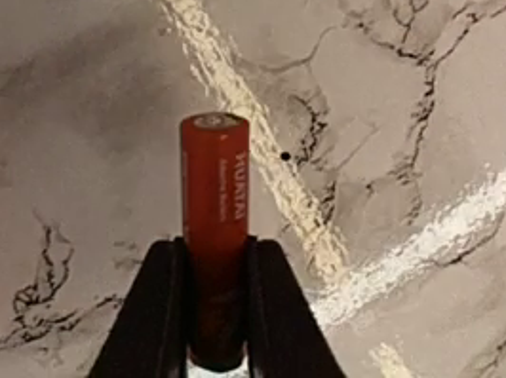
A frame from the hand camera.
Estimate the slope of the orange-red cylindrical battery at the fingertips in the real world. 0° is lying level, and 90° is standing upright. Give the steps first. Ends: upper (216, 112); lower (218, 371)
Axis, lower to upper (right, down, forward): x=0.00, y=-0.94, z=-0.34
Up: x=0.14, y=0.19, z=-0.97
Result: 9 degrees
